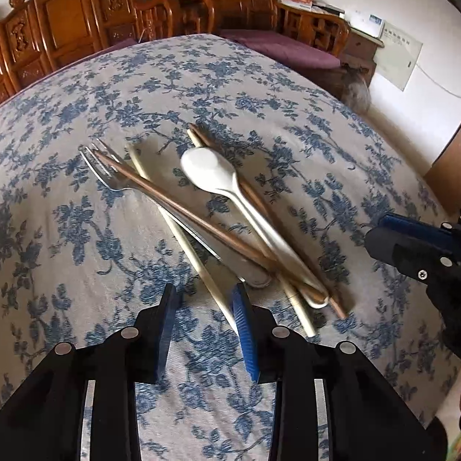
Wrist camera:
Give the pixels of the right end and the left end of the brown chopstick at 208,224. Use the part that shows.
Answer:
323,300 and 91,151
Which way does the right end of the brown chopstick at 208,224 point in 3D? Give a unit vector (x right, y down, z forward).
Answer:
(0.83, 0.53, -0.18)
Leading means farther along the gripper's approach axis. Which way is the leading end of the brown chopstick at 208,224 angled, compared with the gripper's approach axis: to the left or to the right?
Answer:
left
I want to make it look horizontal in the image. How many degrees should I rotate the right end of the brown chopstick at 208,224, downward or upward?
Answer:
turn it 33 degrees up
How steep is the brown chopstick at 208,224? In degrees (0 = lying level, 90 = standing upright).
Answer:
0 degrees
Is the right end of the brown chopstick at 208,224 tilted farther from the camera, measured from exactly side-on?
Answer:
no
